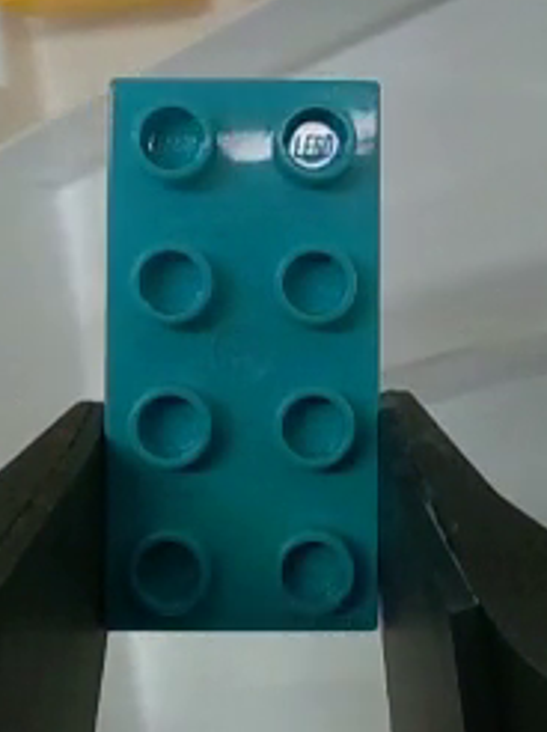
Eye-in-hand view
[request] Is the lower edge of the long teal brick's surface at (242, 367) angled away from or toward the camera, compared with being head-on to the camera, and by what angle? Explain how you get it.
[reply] Normal (right, down, forward): (0.01, 0.03, -1.00)
Result: 2° away
